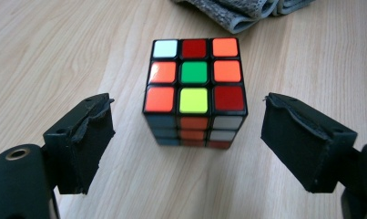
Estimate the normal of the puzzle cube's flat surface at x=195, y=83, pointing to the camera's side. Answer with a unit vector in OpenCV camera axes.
[-0.04, -0.46, -0.89]
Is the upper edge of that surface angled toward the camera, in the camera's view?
No.
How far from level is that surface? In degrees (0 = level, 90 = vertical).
1 deg.
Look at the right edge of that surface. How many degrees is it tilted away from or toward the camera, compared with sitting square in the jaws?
Toward by 4 deg.
